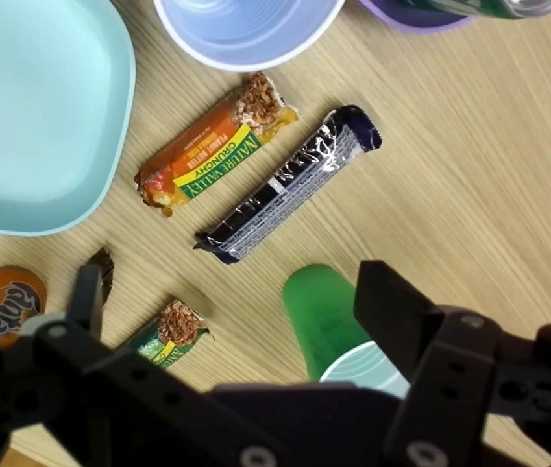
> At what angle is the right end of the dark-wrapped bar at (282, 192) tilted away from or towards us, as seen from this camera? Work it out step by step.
Ends: right (367, 113); left (207, 262)
Axis, left to right (right, down, forward): [0.72, -0.68, -0.10]
Result: 2° towards us
